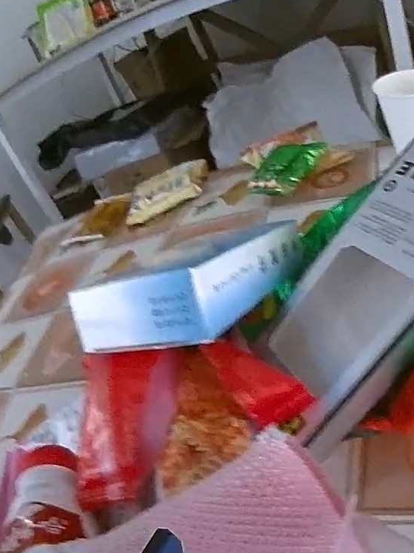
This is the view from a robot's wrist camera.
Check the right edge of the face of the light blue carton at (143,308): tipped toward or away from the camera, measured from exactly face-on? toward
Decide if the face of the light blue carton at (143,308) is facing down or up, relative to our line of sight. down
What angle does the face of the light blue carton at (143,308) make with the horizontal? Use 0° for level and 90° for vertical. 62°
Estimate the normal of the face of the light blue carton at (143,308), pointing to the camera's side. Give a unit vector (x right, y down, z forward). x=-0.50, y=0.20, z=-0.85
